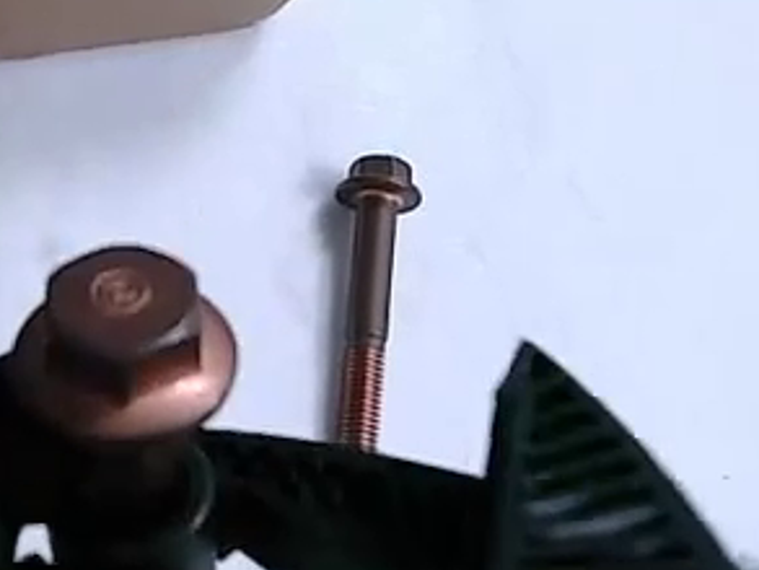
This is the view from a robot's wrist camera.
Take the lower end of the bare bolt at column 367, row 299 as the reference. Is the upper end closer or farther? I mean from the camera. Farther.
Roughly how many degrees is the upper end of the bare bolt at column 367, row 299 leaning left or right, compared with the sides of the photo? 5° right.
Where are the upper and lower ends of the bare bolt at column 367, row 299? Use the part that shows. column 380, row 153 and column 354, row 448
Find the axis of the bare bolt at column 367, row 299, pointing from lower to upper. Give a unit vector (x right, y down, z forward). (0.09, -0.95, 0.29)
